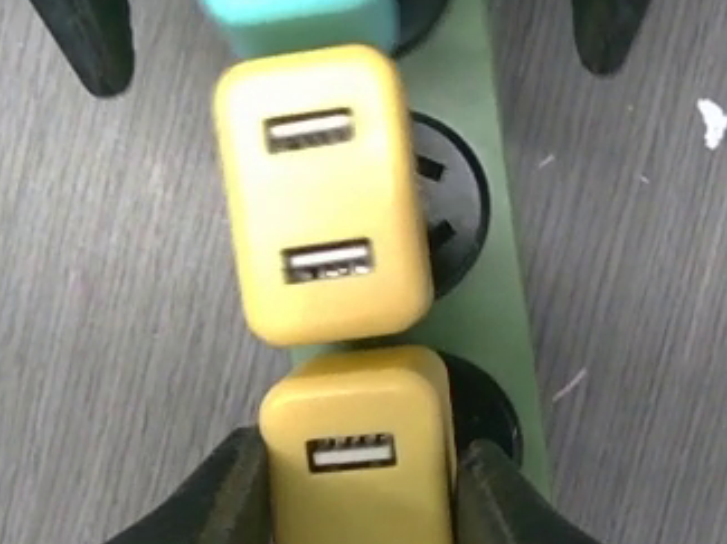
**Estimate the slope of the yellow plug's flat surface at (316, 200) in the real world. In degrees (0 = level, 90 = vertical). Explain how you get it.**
Normal (right, down, forward): (-0.03, -0.01, -1.00)
Up: (0.02, -0.01, -1.00)
Result: 2°.

